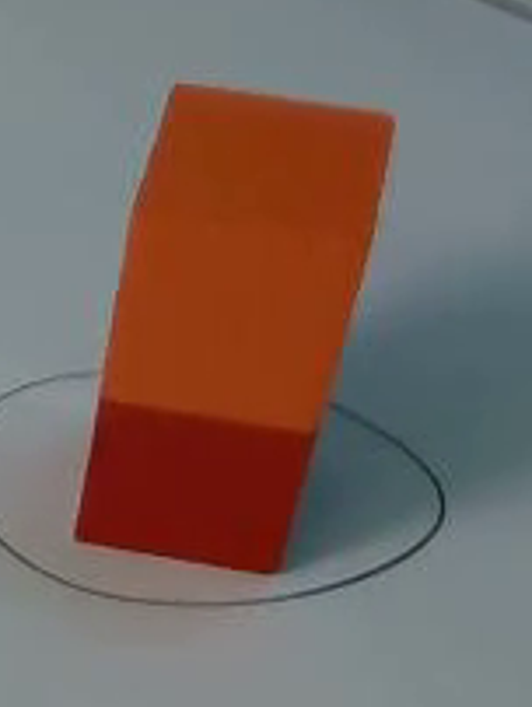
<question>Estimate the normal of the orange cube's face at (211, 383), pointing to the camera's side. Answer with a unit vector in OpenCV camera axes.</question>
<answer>(-0.12, 0.63, -0.77)</answer>
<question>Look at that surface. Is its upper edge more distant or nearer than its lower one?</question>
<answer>nearer</answer>
